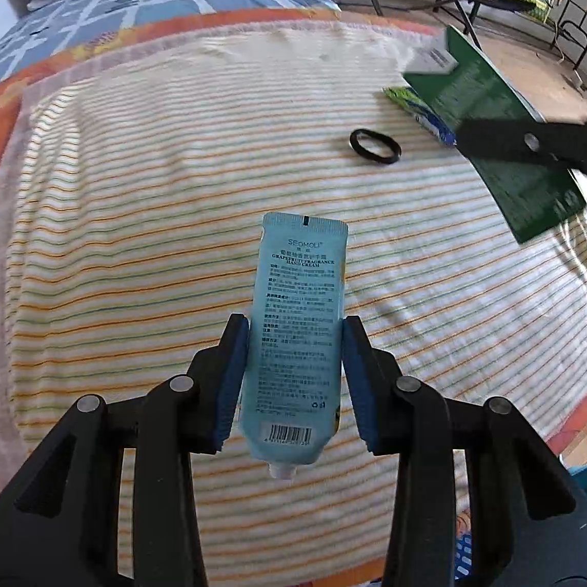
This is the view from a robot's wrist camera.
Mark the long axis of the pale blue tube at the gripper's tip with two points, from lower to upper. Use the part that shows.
(284, 479) and (301, 214)
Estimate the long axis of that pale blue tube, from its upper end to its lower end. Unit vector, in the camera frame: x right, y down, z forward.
(-0.06, 0.96, -0.28)
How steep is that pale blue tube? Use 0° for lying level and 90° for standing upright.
2 degrees
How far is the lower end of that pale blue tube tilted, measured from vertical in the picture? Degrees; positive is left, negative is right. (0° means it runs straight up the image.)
4
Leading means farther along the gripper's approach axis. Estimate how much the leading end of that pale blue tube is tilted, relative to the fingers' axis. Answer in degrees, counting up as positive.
49
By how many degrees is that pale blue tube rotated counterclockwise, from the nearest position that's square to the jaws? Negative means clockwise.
-5
